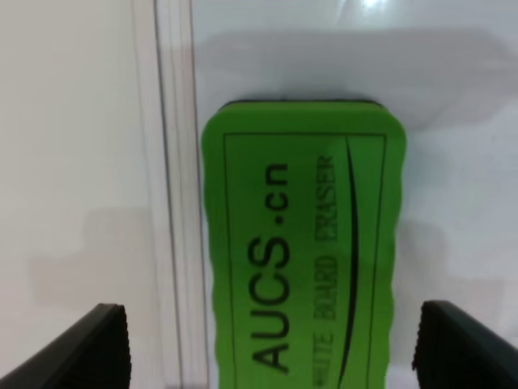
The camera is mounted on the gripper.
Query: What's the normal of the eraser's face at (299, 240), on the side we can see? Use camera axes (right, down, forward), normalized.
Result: [-0.10, 0.33, -0.94]
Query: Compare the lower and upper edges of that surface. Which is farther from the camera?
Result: Lower
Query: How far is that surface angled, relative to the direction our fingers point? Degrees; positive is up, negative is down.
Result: 3
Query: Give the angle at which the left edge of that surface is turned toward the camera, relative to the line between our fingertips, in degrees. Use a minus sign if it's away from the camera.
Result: -6
